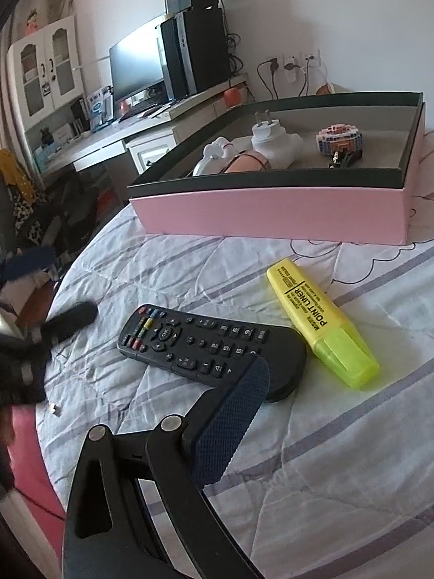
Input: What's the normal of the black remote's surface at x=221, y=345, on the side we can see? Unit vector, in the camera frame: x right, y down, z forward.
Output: x=-0.43, y=-0.65, z=-0.63
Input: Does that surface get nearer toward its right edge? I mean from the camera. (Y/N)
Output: Y
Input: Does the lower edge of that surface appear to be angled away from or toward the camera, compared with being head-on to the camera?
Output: Toward the camera.
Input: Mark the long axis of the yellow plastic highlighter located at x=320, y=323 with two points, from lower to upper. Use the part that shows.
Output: x=368, y=381 and x=274, y=264
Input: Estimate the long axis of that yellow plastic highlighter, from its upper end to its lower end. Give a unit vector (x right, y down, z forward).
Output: x=0.23, y=0.55, z=-0.81
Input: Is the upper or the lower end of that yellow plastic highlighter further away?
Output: The upper end.
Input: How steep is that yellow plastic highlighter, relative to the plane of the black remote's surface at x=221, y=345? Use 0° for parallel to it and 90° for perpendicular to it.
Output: 3°.
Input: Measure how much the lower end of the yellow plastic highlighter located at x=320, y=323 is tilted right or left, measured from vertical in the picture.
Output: 39° right.
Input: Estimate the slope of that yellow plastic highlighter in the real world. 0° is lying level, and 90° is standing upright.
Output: 2°.
